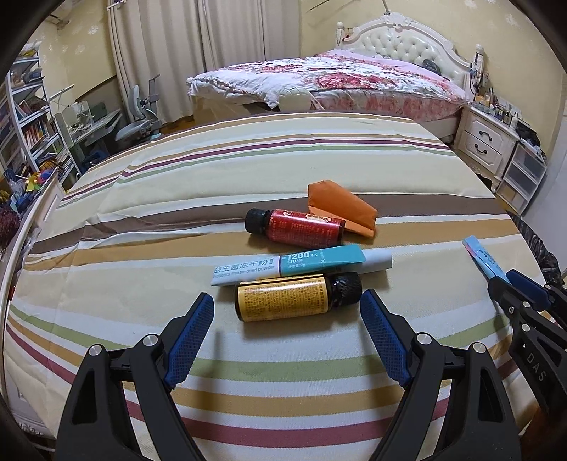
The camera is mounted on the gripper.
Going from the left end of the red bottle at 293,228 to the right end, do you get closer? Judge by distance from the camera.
Yep.

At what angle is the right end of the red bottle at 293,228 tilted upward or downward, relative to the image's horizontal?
10° downward.

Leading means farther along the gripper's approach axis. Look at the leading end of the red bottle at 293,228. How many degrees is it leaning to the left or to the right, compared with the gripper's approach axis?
70° to the left.

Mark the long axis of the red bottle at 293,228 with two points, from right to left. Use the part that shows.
343,238 and 244,219

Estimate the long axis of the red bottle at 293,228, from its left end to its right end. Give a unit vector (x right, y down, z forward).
(0.93, 0.18, -0.31)

